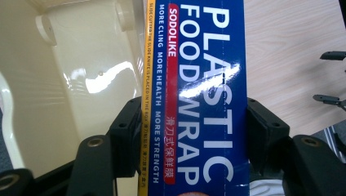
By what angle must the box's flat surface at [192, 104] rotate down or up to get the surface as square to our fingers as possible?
Turn it down by 28°
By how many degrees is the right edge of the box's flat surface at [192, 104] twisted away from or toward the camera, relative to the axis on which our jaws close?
Away from the camera by 6°
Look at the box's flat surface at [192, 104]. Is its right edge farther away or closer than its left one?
Farther away
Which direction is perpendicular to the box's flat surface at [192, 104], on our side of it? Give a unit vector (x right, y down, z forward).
[0.10, -0.16, -0.98]
